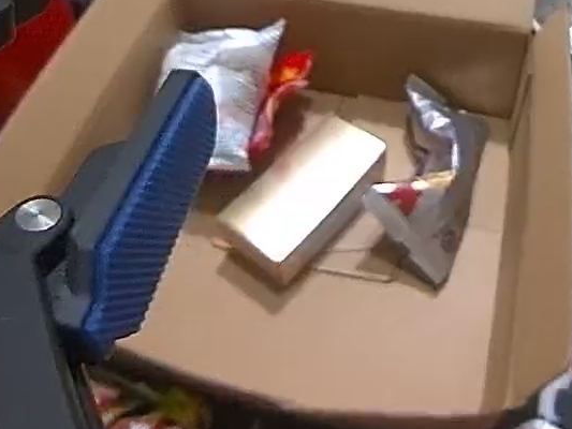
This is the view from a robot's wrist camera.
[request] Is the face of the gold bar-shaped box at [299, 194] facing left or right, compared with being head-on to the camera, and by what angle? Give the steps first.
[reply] Normal (right, down, forward): [-0.09, -0.50, -0.86]
Result: Left by 5 degrees.
